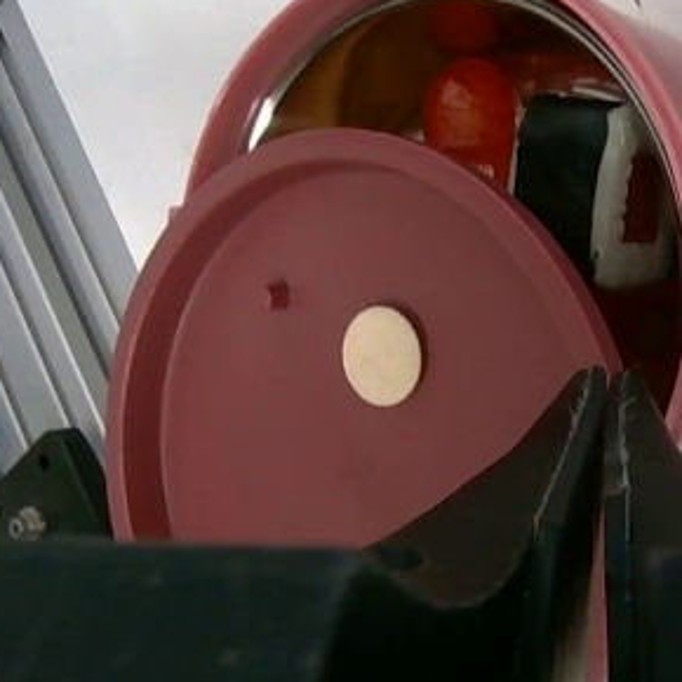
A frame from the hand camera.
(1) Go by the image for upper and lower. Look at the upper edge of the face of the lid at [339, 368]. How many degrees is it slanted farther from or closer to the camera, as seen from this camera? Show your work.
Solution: Normal (right, down, forward): (-0.70, 0.07, -0.71)
Result: 8° closer
